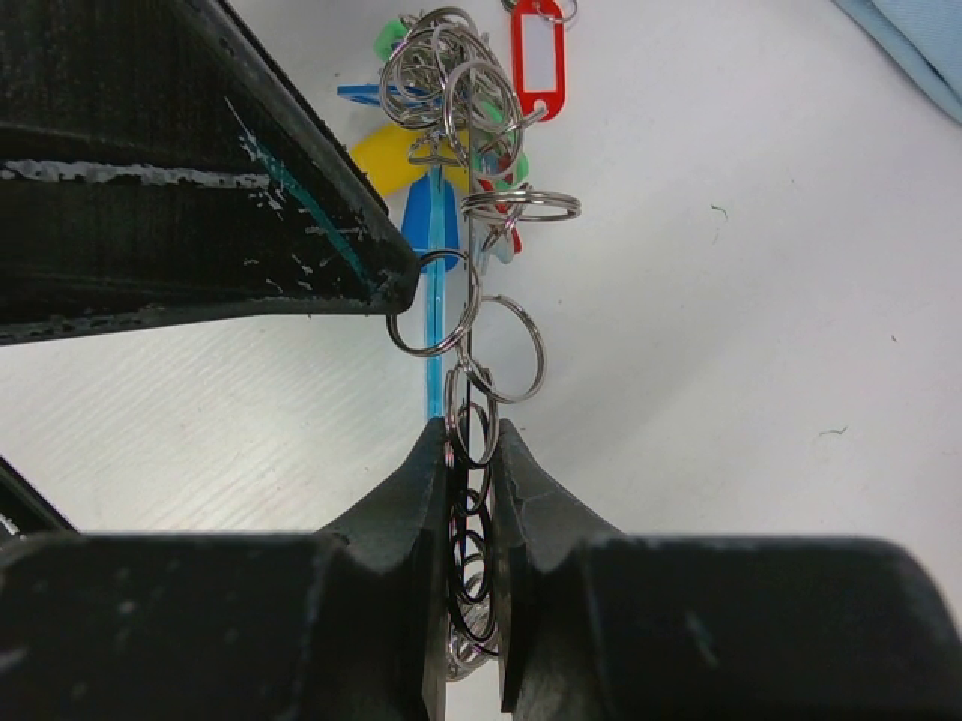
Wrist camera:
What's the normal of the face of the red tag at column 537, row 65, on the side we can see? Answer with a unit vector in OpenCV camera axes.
(0.23, 0.18, -0.95)

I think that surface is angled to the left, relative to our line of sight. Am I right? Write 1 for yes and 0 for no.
0

